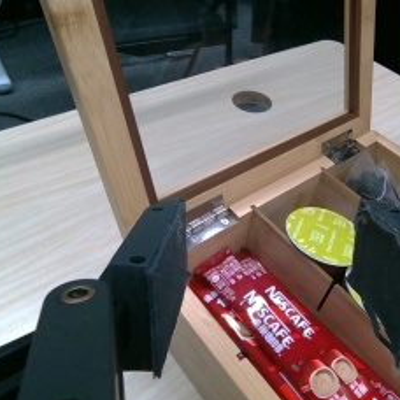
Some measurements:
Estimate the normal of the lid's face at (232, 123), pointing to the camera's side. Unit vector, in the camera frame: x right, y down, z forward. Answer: (0.54, 0.16, -0.83)
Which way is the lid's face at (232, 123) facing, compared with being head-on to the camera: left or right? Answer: Right
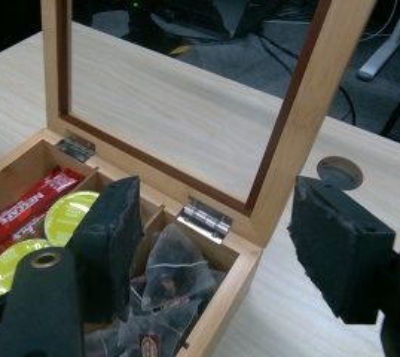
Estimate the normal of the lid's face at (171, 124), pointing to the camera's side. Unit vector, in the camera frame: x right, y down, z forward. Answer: (-0.45, 0.26, -0.85)
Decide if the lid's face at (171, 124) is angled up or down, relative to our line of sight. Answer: Down
